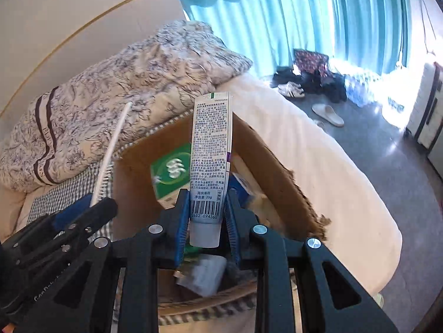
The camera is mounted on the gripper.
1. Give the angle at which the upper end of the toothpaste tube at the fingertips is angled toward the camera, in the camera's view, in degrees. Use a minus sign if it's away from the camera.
-14
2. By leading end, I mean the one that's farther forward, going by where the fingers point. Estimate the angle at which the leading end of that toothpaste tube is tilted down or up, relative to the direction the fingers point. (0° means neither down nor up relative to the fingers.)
57° up.
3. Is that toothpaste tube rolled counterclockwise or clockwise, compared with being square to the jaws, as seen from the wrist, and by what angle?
4° clockwise.
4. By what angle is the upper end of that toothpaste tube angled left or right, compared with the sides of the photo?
3° right.
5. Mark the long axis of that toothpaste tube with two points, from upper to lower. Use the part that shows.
(214,91) and (205,247)
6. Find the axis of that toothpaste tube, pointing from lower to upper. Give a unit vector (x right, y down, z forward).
x=0.04, y=-0.97, z=0.22
